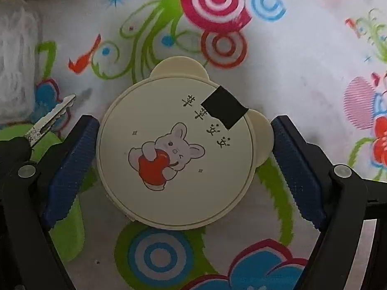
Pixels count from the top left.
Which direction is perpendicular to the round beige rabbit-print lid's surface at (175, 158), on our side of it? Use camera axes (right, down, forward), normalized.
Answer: (-0.03, 0.01, -1.00)
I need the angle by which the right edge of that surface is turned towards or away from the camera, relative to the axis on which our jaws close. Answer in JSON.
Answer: {"direction": "towards", "degrees": 4}
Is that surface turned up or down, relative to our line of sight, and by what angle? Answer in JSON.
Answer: {"direction": "down", "degrees": 4}
